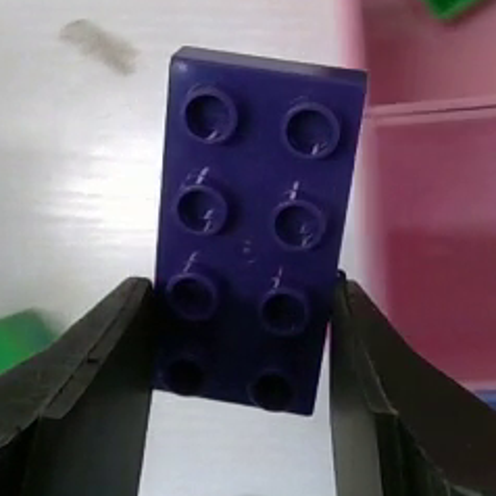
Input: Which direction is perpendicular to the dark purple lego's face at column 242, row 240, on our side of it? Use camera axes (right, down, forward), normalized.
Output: [-0.14, 0.38, -0.91]
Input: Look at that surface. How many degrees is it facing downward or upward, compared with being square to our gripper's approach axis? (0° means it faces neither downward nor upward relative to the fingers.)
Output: upward by 31°
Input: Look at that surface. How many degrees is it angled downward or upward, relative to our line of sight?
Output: downward by 22°
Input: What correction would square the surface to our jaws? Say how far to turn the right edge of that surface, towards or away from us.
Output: turn it away from us by 6°
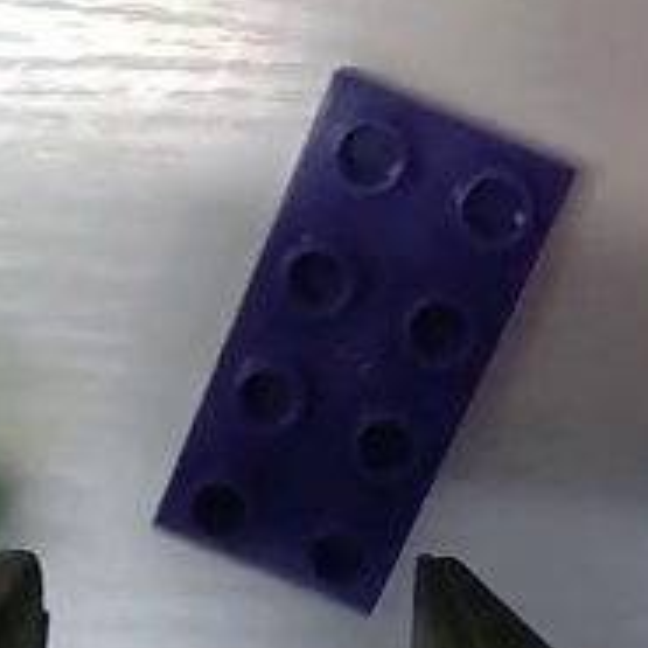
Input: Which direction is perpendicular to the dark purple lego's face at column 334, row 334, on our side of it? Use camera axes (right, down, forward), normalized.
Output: [-0.11, 0.15, -0.98]
